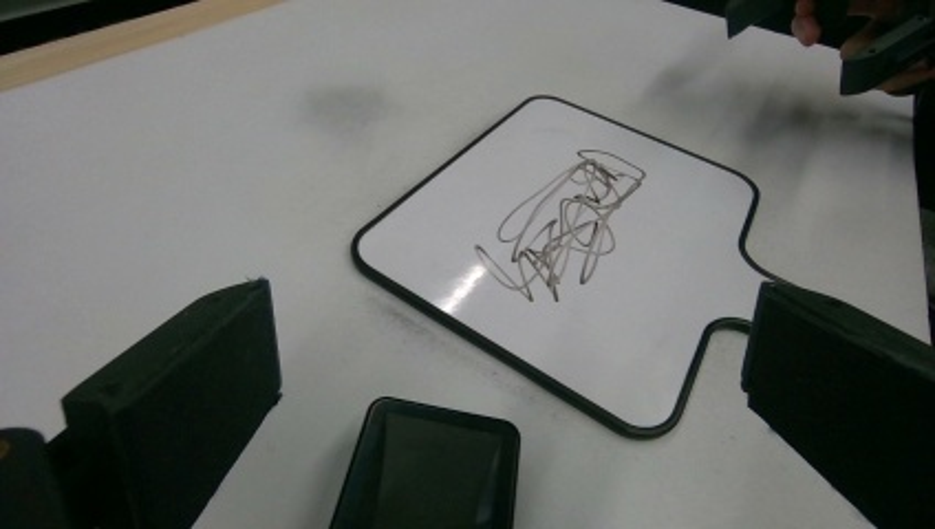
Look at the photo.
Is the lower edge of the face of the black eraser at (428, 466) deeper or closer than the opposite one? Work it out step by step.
Normal (right, down, forward): (0.11, -0.66, -0.75)
Result: closer
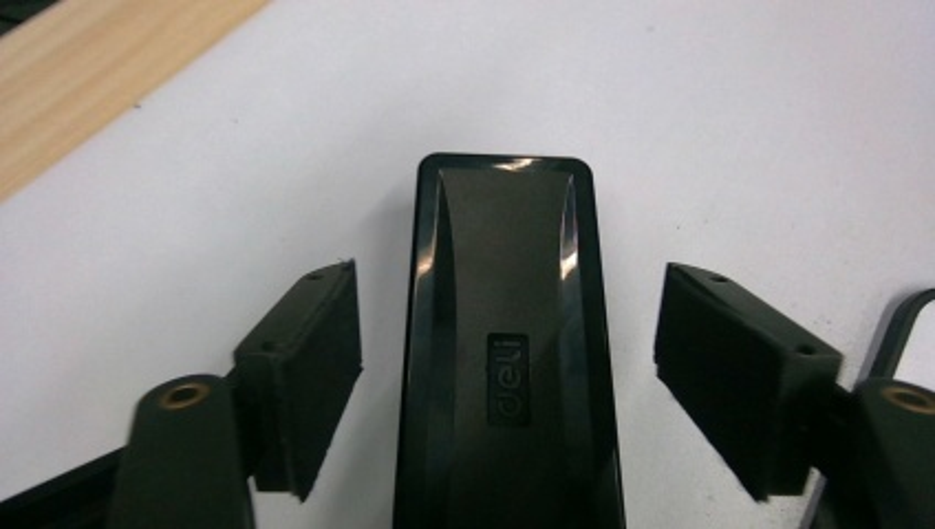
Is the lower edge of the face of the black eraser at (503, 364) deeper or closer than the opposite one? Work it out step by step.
Normal (right, down, forward): (0.02, -0.38, -0.92)
Result: closer
